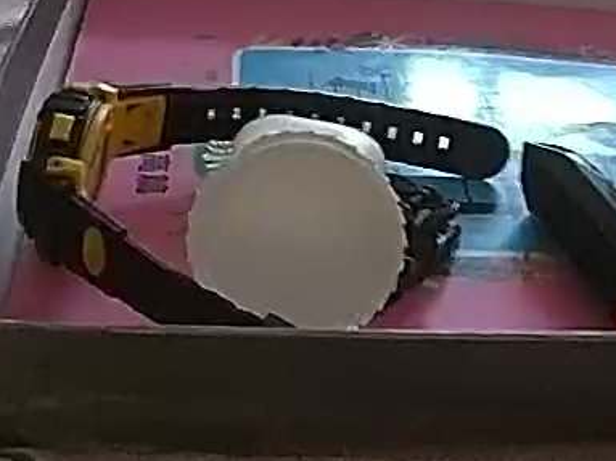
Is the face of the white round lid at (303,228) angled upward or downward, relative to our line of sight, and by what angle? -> 7 degrees up
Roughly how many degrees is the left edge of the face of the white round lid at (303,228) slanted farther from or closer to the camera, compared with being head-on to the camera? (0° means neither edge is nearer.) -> 4 degrees farther
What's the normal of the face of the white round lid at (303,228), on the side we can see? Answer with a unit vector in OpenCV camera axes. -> (-0.06, -0.11, -0.99)
